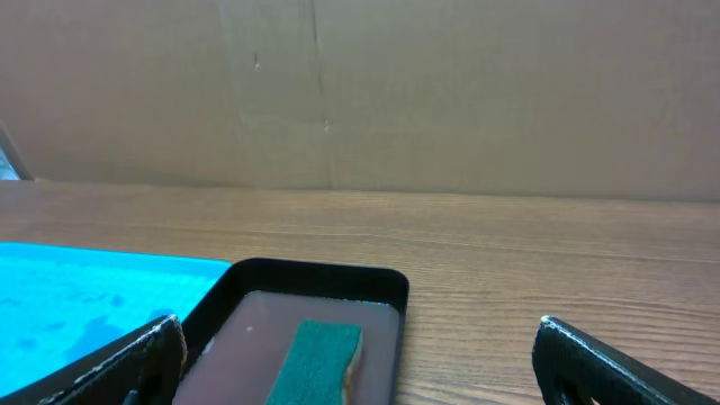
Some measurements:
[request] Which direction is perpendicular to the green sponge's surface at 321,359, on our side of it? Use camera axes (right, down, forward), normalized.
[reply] x=-0.04, y=-0.92, z=-0.40
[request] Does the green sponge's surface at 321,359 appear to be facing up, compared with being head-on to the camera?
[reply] Yes
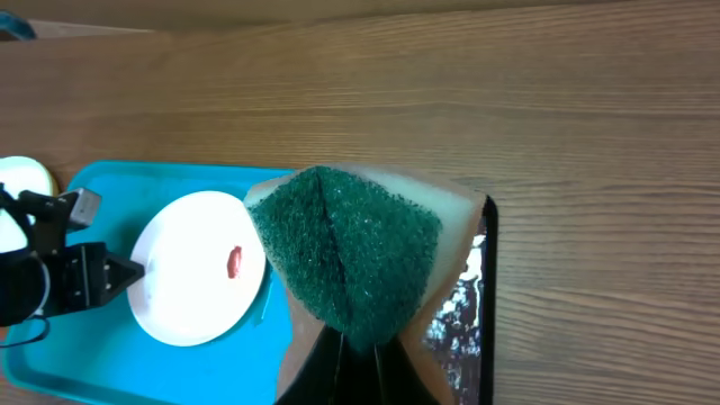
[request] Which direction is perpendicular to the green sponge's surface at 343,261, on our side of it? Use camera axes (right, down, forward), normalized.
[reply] x=-0.16, y=-0.01, z=-0.99
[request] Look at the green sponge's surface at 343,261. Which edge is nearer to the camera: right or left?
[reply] The right edge
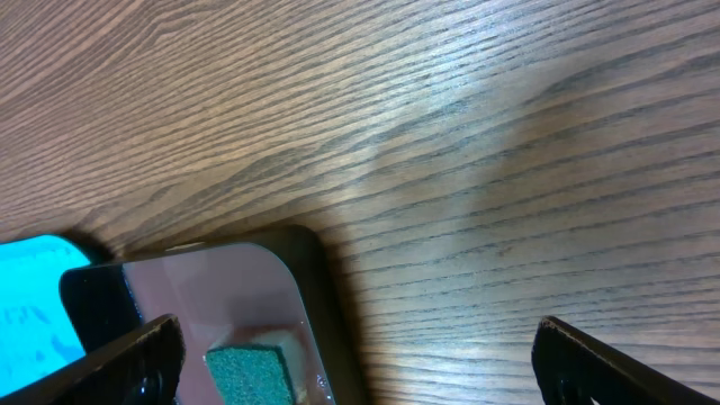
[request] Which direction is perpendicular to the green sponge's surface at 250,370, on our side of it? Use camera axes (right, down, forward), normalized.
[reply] x=-0.33, y=0.26, z=-0.91
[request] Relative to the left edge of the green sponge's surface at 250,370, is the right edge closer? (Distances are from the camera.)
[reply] Yes
